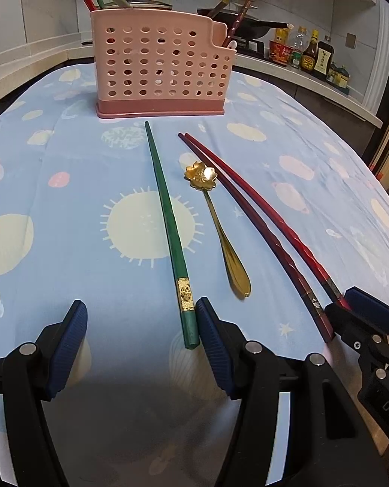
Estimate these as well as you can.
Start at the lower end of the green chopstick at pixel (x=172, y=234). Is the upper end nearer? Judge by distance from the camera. nope
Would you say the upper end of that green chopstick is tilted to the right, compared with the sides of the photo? nope
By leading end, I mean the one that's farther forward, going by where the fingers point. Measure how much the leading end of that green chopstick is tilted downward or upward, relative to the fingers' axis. 39° up
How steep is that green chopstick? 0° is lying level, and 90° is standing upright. 1°
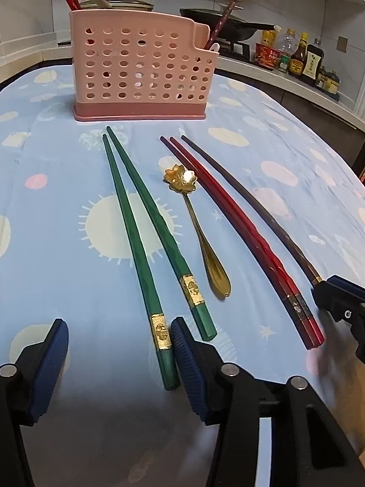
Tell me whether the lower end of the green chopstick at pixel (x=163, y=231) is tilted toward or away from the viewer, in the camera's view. toward
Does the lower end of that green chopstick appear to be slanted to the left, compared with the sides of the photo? nope
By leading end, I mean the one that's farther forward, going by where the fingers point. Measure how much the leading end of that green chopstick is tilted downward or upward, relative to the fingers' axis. 39° up
